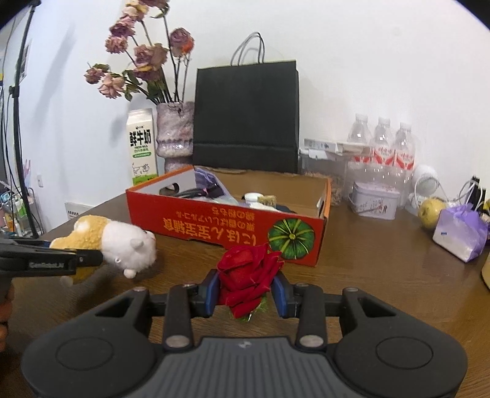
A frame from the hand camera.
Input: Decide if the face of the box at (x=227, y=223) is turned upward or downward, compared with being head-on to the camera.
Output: Down
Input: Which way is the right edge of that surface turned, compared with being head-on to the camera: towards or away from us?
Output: Towards
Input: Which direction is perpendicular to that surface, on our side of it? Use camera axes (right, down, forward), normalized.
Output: (-0.35, 0.33, -0.87)
